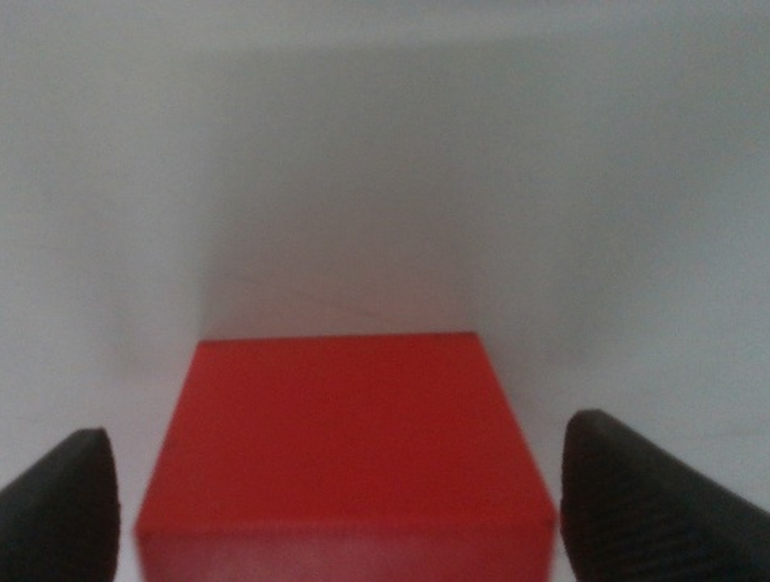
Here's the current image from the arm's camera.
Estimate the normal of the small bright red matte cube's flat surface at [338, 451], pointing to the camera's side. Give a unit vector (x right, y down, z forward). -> x=0.06, y=-0.89, z=-0.46
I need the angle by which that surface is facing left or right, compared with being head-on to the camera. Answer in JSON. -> {"direction": "right", "degrees": 3}
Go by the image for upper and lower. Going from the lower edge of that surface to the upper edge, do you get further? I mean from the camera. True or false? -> True
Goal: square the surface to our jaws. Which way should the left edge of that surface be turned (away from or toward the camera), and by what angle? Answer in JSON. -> {"turn": "away", "degrees": 3}
